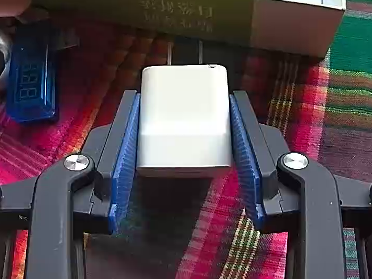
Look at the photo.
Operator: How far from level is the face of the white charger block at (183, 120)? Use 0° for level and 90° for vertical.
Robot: 4°.
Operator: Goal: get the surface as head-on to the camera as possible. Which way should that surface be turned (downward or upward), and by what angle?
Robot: Turn it 19° downward.
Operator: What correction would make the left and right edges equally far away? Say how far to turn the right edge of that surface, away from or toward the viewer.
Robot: Turn it 5° away from the viewer.
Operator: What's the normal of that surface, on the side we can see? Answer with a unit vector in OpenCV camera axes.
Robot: [-0.07, -0.27, -0.96]
